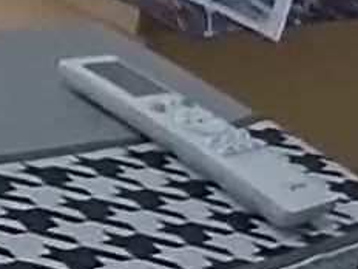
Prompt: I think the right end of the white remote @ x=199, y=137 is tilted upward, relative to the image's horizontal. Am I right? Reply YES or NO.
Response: NO

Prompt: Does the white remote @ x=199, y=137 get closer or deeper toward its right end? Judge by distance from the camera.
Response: closer

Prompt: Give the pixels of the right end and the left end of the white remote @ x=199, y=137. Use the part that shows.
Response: x=330, y=224 and x=63, y=54

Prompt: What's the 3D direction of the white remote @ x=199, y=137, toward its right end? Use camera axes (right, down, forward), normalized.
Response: [0.71, 0.43, -0.56]

